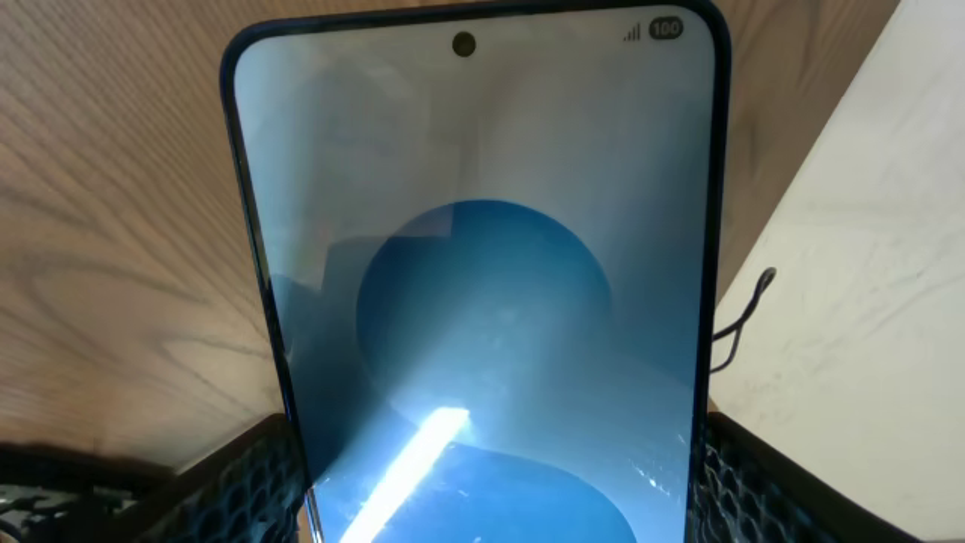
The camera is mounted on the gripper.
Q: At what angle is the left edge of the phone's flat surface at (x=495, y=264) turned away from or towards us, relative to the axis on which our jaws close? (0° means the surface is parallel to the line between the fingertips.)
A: away by 4 degrees
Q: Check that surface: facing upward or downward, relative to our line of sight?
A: down
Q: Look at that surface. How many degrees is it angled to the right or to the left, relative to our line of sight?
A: left by 3 degrees
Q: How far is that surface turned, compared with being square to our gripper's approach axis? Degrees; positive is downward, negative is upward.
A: -9
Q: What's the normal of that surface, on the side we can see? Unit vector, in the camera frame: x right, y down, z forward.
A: x=-0.08, y=0.29, z=-0.95
